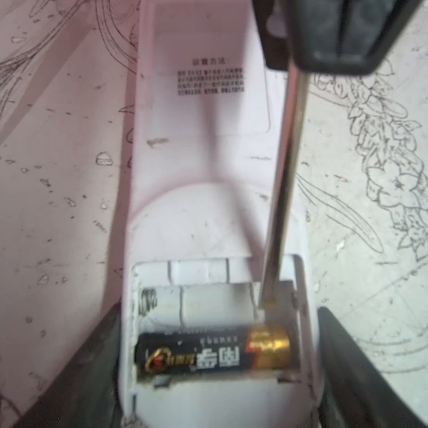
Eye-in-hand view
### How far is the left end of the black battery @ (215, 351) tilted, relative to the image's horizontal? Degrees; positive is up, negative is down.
-3

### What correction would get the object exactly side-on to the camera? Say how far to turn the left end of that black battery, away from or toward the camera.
turn it away from the camera by 3 deg

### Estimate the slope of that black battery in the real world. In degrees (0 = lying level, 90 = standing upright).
3 deg

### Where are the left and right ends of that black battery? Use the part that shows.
(134, 355) and (294, 347)

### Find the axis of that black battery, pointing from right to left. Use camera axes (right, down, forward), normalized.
[-1.00, 0.02, -0.05]

